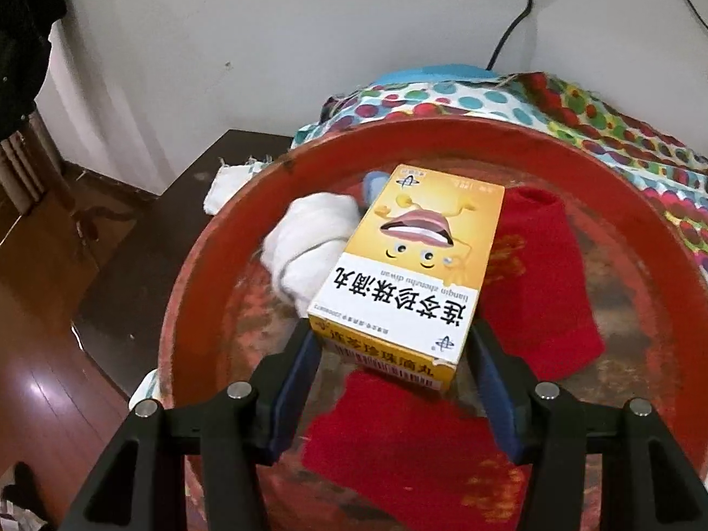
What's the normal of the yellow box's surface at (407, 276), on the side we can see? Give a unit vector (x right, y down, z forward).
x=-0.11, y=-0.60, z=-0.79
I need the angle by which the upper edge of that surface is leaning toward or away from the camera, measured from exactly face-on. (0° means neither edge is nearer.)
35 degrees away
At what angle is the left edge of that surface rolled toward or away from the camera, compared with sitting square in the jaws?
2 degrees away
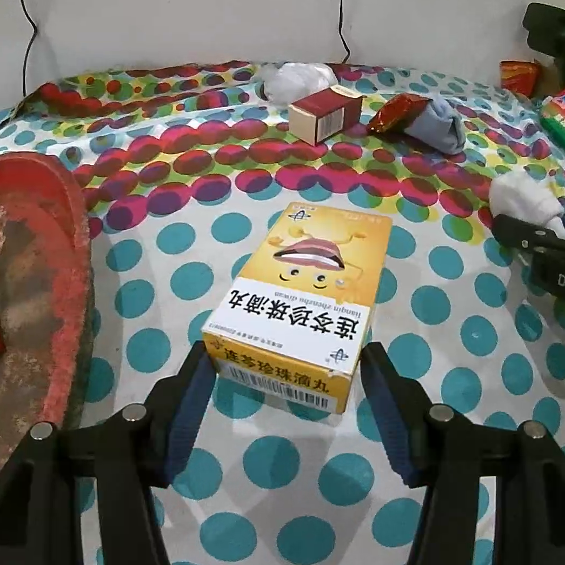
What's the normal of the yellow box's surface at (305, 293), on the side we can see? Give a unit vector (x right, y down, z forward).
x=-0.01, y=-0.71, z=-0.71
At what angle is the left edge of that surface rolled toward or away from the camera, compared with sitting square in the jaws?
1 degree away
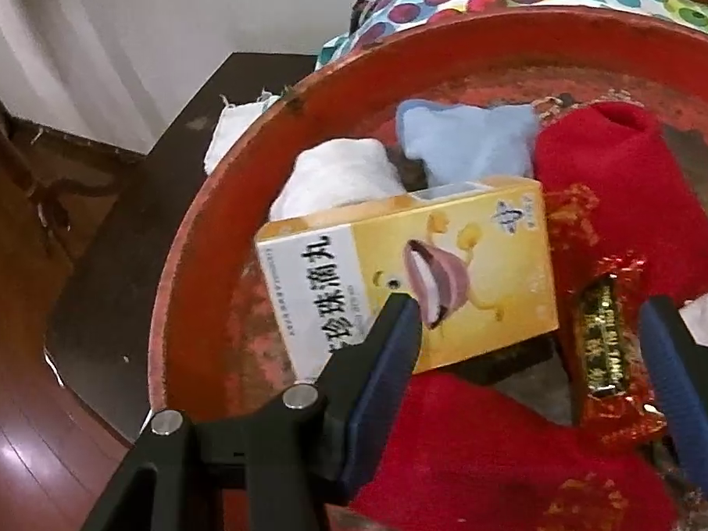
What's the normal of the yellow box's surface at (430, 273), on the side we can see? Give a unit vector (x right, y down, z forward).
x=0.08, y=0.25, z=-0.96
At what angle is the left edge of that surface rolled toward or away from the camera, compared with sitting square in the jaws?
24 degrees toward
